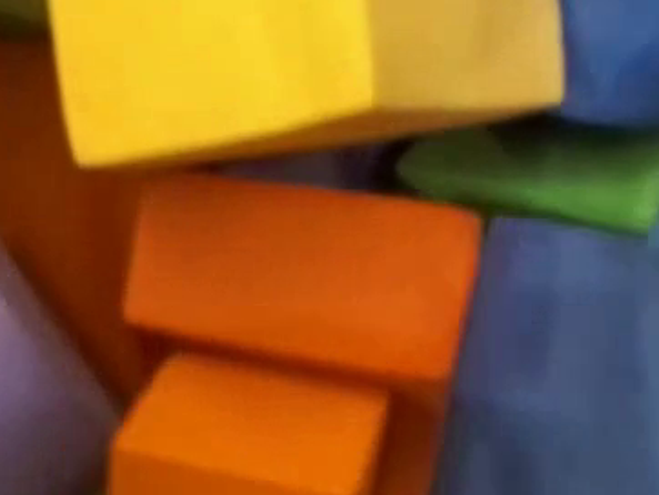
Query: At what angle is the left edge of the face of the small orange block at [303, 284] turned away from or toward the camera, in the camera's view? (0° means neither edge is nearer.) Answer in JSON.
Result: {"direction": "away", "degrees": 8}
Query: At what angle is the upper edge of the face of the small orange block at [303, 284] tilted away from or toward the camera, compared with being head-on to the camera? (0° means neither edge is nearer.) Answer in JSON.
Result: {"direction": "away", "degrees": 5}
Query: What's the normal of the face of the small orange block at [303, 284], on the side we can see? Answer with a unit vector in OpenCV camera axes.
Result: [-0.12, -0.11, -0.99]
